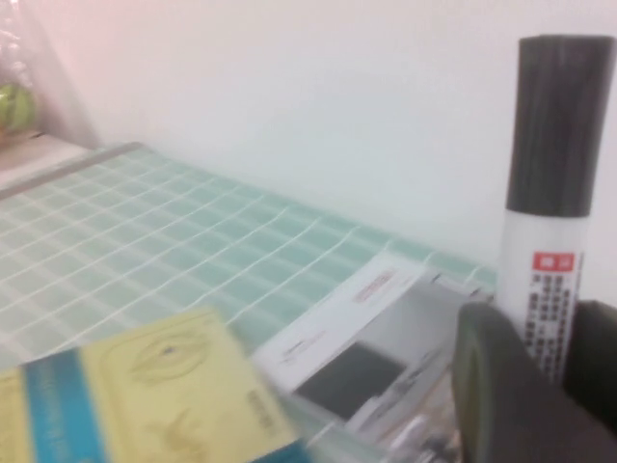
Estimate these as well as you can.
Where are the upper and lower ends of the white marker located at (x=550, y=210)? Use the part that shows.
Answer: (x=568, y=34) and (x=533, y=378)
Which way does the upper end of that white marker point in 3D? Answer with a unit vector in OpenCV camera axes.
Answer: x=0.03, y=-0.99, z=-0.16
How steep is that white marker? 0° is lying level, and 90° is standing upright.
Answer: 69°.
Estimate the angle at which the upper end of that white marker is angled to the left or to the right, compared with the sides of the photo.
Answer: 6° right.
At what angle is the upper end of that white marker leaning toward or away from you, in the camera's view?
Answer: 7° toward.
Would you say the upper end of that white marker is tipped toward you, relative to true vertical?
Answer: No.
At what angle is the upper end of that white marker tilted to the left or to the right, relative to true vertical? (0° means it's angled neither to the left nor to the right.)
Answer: 5° left.
